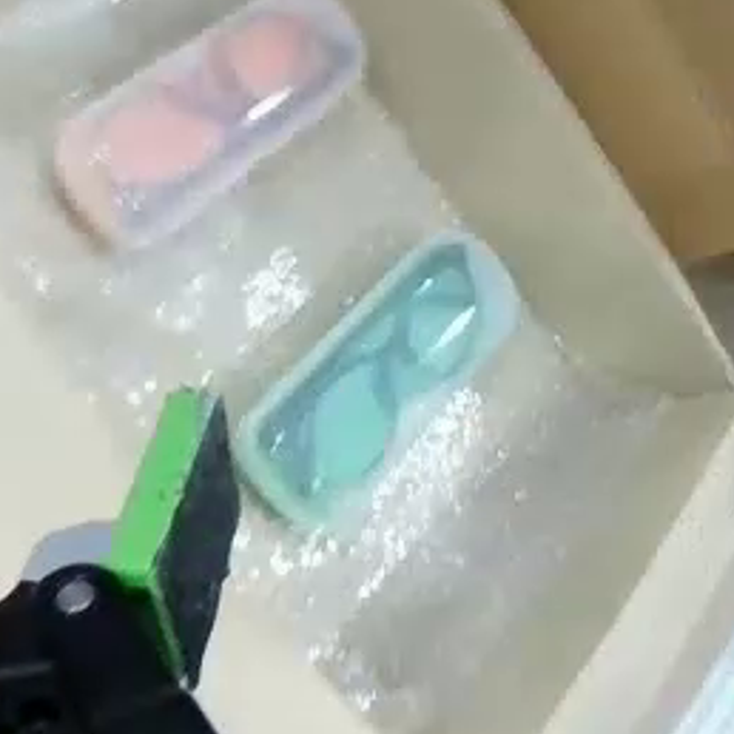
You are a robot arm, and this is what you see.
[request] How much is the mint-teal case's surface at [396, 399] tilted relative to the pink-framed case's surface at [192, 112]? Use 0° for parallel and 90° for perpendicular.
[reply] 3 deg
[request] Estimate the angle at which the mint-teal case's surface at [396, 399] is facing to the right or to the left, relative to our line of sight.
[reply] 35 deg right
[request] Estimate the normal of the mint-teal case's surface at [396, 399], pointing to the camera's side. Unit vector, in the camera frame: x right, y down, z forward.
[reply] (0.54, -0.02, -0.84)
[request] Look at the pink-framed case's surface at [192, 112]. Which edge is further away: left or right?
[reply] right
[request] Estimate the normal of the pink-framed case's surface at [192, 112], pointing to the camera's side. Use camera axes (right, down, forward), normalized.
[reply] (0.50, 0.00, -0.86)
